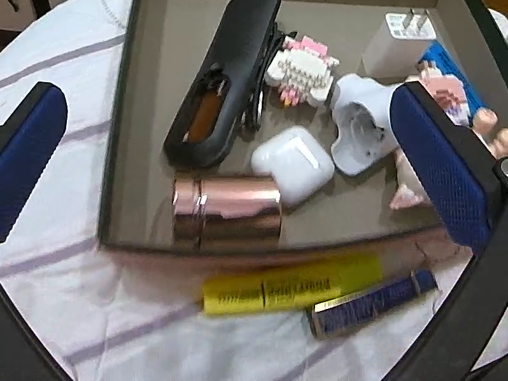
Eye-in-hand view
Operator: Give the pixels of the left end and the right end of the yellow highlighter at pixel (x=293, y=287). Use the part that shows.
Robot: (x=202, y=299) and (x=381, y=265)
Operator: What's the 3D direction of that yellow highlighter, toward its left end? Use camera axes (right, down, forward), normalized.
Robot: [-0.98, 0.10, -0.20]
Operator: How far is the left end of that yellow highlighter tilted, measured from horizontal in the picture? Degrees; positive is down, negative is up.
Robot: 11
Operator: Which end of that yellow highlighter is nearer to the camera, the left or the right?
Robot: Left.
